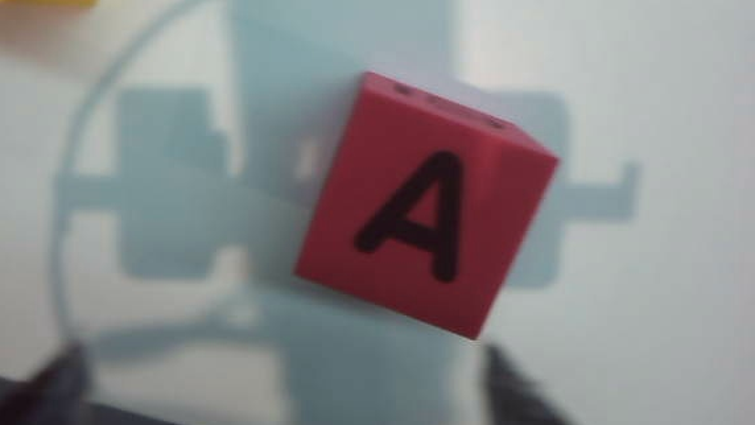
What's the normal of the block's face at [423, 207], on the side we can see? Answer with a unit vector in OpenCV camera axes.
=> [0.00, 0.32, -0.95]
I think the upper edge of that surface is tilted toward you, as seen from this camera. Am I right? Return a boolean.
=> True
